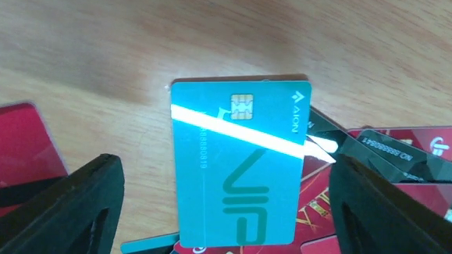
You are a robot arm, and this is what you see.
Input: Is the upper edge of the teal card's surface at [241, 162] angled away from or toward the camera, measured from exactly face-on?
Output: toward the camera
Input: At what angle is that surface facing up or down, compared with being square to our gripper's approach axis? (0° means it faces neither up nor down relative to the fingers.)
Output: 5° up
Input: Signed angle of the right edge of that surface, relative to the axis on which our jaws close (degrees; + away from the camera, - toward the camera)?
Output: 4
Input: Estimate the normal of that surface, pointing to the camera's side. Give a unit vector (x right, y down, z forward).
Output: [0.06, 0.53, -0.84]
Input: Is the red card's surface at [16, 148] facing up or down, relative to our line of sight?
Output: down
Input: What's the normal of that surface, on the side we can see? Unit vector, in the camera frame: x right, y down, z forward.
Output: [0.07, 0.56, -0.83]
